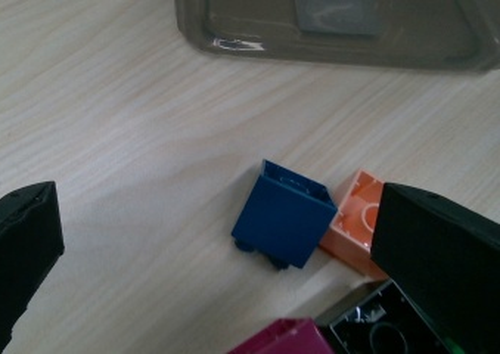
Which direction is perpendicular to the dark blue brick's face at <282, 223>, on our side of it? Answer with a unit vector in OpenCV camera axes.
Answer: (-0.08, 0.26, -0.96)
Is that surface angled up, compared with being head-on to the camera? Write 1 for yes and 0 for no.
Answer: 0
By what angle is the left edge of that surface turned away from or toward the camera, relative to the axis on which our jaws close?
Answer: Away by 15 degrees.
